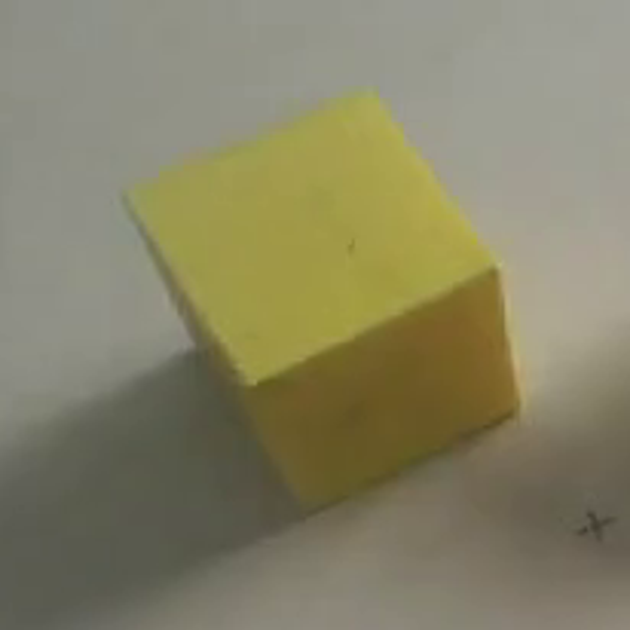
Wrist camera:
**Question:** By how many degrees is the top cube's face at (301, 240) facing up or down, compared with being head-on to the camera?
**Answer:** 38 degrees up.

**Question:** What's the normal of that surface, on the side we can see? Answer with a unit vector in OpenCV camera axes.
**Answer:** x=-0.17, y=-0.57, z=-0.80

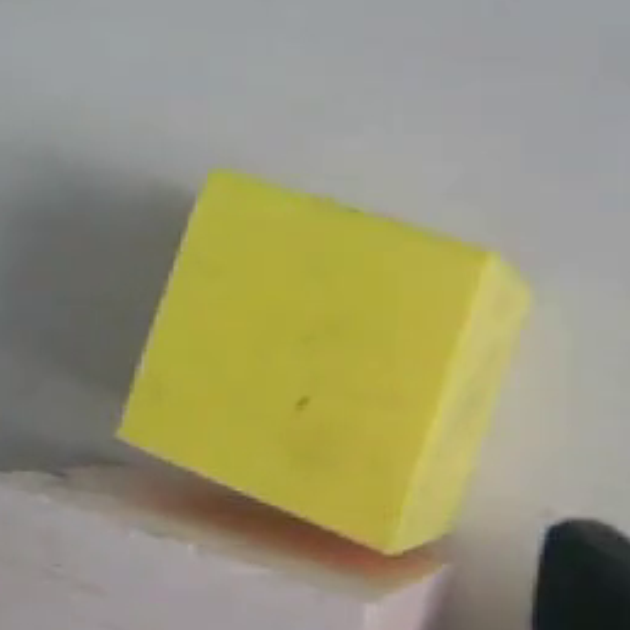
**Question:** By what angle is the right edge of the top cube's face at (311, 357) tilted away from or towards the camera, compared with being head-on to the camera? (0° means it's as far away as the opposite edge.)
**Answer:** 17 degrees towards the camera.

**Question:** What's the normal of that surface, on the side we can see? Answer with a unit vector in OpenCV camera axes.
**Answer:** x=-0.29, y=-0.11, z=-0.95

